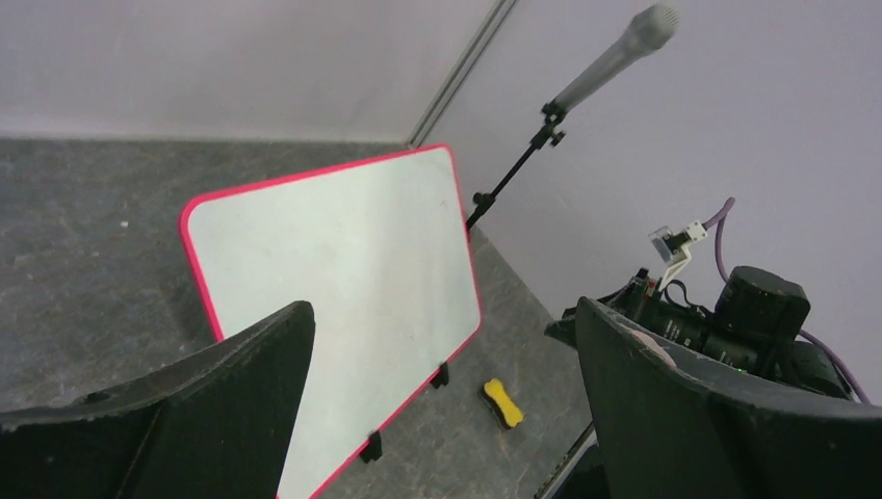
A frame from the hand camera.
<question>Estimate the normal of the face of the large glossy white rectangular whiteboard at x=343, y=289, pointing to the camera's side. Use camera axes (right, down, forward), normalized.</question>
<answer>[0.83, -0.03, -0.56]</answer>
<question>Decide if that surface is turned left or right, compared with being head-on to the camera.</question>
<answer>Right.</answer>
